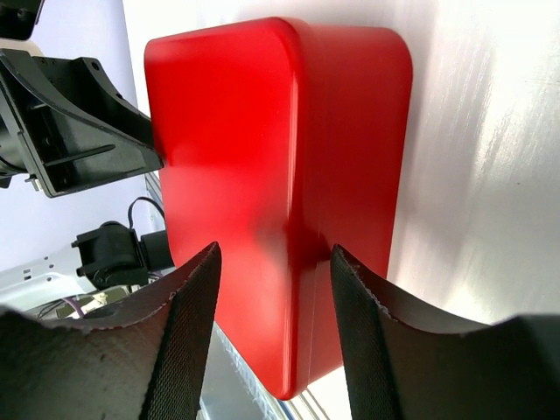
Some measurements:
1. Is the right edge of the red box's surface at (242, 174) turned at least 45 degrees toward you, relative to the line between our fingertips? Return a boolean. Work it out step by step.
Normal (right, down, forward): [-0.82, 0.22, -0.53]
Line between the fingertips: [1.00, 0.01, 0.00]
Result: True
